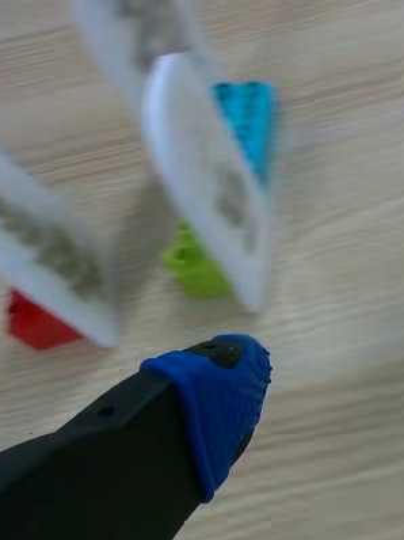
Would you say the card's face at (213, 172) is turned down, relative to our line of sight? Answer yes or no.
No.
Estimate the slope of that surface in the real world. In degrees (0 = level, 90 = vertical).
87 deg.
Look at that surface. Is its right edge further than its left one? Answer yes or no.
Yes.
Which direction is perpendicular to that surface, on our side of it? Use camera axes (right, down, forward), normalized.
(0.88, -0.11, -0.46)
